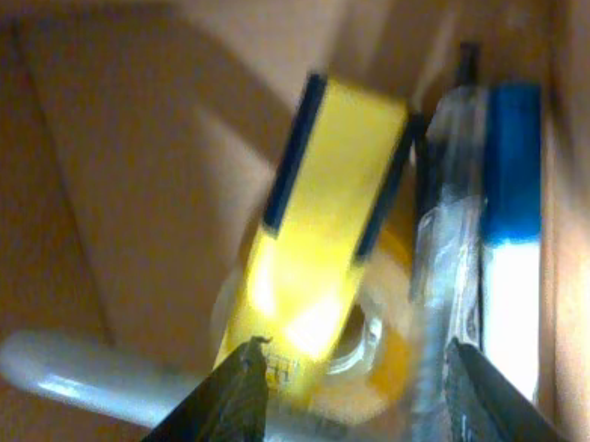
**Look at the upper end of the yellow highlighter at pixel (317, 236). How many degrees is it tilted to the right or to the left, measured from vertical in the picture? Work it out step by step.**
Ends: upper (364, 87); lower (267, 395)
Result: right by 18°

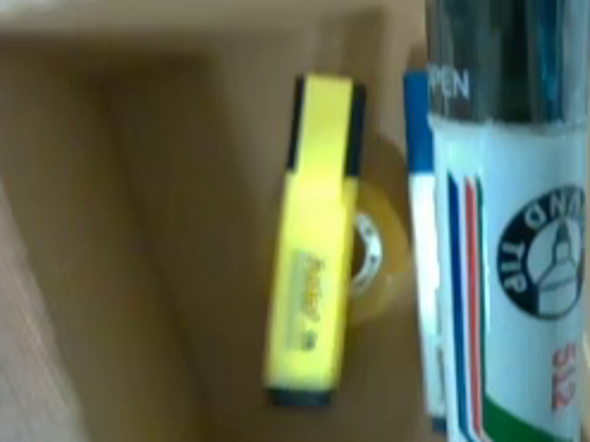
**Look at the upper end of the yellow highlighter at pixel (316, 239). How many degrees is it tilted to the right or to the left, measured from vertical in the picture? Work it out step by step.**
Ends: upper (333, 76); lower (299, 405)
Result: right by 6°

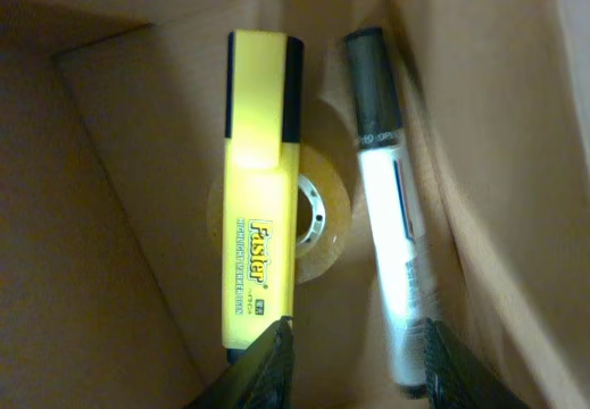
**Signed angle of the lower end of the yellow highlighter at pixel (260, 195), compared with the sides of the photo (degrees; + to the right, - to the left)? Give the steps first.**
Ends: lower (258, 357); upper (263, 30)
Result: -1

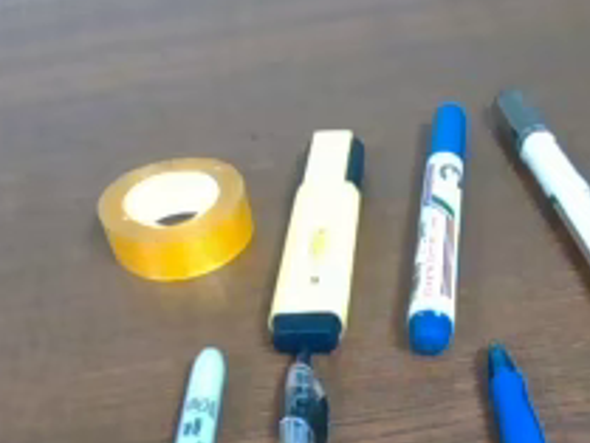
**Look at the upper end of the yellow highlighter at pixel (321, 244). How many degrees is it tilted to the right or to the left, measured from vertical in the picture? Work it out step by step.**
Ends: upper (340, 129); lower (302, 355)
Result: right by 9°

